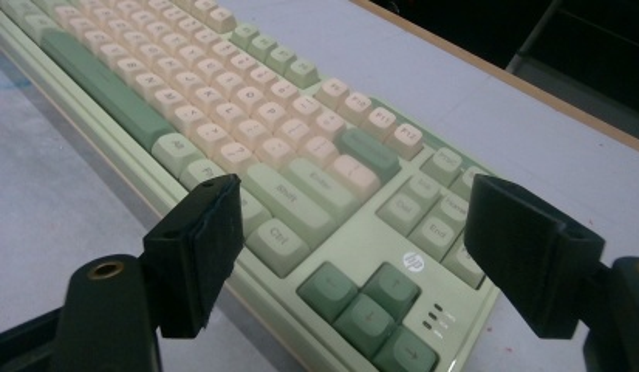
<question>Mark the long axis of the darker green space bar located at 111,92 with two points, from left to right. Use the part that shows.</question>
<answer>45,34 and 163,139</answer>
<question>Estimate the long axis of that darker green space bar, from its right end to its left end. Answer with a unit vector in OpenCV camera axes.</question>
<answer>x=-0.74, y=-0.58, z=0.33</answer>
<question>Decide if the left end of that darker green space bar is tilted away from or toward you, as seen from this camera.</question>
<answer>Away from me</answer>
